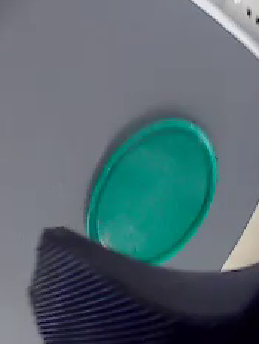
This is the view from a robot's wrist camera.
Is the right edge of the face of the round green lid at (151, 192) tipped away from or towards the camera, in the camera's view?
away

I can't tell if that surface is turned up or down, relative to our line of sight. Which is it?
down

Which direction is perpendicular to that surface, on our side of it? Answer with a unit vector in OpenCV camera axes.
(0.37, 0.11, -0.92)

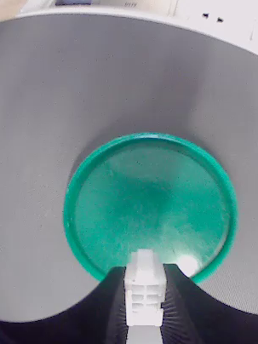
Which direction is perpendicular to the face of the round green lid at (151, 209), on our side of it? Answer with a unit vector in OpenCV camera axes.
(-0.17, -0.01, -0.99)

